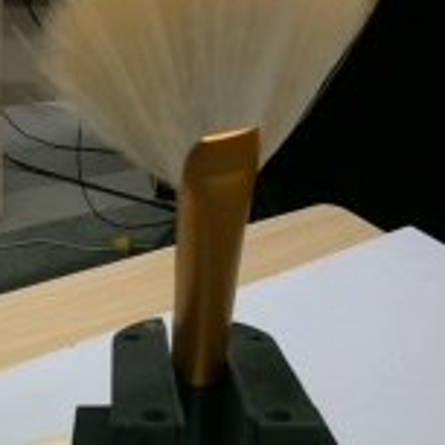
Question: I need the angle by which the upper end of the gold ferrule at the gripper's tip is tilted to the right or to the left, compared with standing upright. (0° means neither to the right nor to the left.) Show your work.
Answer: Ends: upper (x=223, y=126); lower (x=198, y=386)
Axis, lower to upper (right, down, forward): (0.08, -0.90, -0.42)
Up: (0.19, -0.86, -0.47)
Result: 6° left

